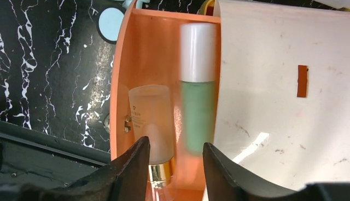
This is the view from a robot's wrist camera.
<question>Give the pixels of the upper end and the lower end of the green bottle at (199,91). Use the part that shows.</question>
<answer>(198,23) and (199,154)</answer>
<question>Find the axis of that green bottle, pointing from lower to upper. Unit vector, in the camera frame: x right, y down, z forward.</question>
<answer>[-0.05, -0.97, -0.23]</answer>
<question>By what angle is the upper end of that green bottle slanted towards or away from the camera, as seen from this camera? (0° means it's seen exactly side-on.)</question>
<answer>Towards by 12°</answer>
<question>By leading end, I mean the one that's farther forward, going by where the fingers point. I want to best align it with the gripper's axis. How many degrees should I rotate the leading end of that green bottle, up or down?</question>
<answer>Turn it down by 58°</answer>
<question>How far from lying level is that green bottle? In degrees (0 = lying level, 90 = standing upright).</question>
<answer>3°</answer>
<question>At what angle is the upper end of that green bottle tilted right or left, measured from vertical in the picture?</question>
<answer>Left by 1°</answer>
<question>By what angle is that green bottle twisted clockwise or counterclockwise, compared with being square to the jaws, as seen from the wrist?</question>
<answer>Counterclockwise by 2°</answer>
